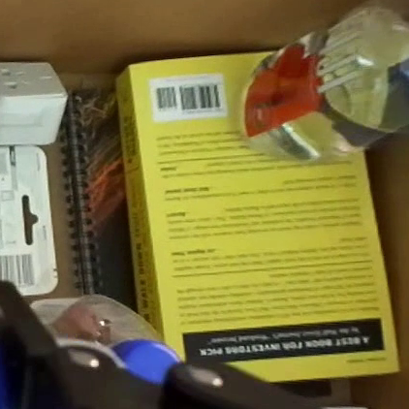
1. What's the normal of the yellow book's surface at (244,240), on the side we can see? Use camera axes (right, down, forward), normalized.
x=0.46, y=-0.17, z=-0.87
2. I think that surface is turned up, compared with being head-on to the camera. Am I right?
yes
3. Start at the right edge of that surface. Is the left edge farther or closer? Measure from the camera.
closer
